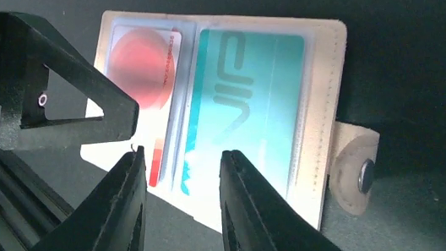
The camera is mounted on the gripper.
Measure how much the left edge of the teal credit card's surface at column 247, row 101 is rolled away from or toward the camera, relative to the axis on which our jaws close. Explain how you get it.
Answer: Normal (right, down, forward): [-0.50, 0.10, -0.86]
Line between the fingertips: [0.99, -0.02, 0.12]
Result: 37° away from the camera
